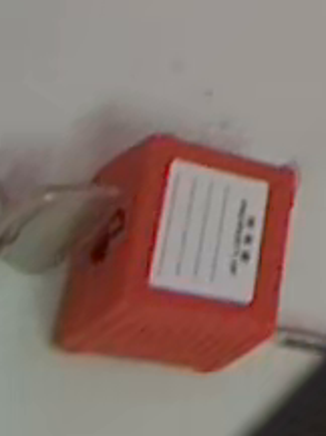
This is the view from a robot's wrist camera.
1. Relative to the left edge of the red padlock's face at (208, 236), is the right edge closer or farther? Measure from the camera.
farther
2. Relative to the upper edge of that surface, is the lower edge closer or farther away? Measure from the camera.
closer
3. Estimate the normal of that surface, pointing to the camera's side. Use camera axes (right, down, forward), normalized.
x=0.62, y=-0.29, z=-0.73
